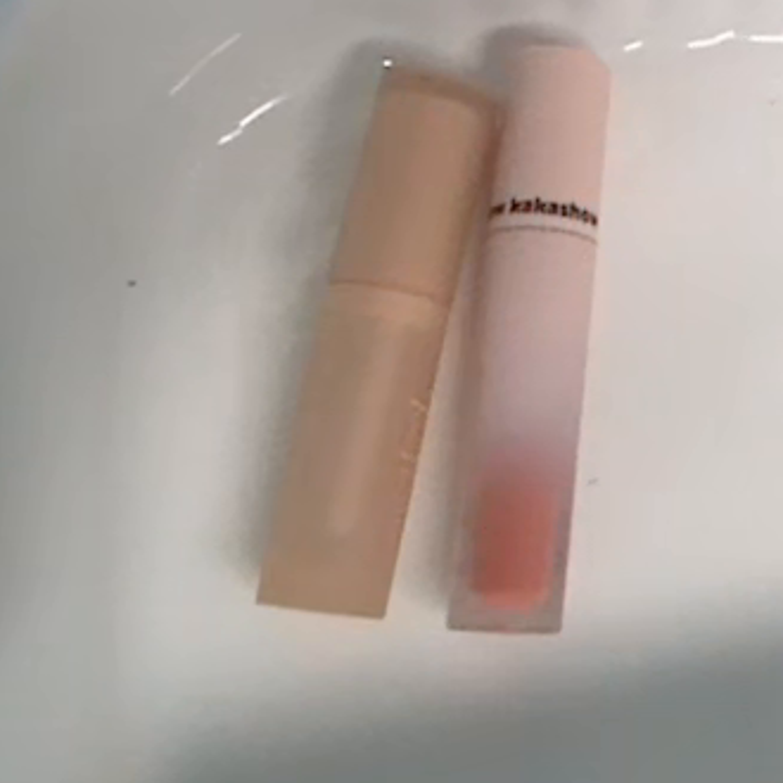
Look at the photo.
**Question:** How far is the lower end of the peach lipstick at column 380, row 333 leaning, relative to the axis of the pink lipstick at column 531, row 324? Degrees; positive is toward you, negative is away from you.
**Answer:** -6

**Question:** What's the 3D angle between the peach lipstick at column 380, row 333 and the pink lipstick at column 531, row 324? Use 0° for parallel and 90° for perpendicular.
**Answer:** 9 degrees

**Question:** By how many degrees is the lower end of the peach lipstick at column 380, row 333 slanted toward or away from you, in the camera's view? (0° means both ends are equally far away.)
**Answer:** Toward me by 6 degrees

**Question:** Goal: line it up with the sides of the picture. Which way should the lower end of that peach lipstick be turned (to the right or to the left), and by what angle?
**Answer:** Turn it to the right by 13 degrees

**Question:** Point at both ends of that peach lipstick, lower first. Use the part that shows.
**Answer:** column 314, row 613 and column 442, row 72

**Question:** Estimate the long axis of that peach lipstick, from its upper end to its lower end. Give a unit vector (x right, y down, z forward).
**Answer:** (-0.20, 0.98, -0.07)

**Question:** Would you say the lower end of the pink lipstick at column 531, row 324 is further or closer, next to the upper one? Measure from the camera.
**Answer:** Closer

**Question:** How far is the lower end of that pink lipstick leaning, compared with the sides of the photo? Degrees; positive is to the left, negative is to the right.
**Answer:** 5

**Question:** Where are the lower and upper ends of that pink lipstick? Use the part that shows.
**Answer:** column 505, row 632 and column 556, row 35

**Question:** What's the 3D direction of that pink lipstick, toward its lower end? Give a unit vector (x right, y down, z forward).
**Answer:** (-0.08, 0.98, -0.17)

